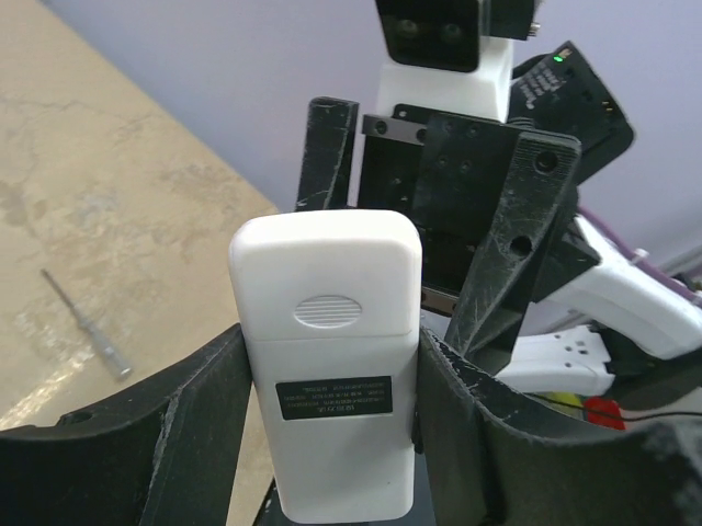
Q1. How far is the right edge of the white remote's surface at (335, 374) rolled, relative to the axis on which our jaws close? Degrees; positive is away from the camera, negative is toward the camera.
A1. -1

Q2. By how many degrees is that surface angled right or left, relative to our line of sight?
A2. Left by 4°.

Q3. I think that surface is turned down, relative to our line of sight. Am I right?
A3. Yes.

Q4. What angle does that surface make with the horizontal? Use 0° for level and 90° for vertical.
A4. 75°.

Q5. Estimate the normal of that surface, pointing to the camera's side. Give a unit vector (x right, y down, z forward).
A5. [-0.02, 0.46, -0.89]

